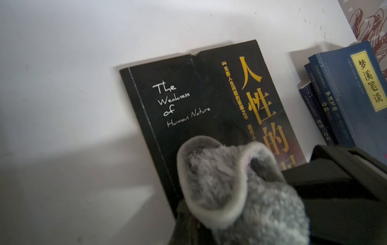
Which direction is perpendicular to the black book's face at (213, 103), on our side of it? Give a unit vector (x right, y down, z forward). [0.38, -0.18, -0.91]
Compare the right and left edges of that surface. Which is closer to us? The left edge
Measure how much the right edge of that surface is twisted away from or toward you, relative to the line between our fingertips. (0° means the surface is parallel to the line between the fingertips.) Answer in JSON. {"direction": "away", "degrees": 21}
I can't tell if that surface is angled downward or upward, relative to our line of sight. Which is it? Up
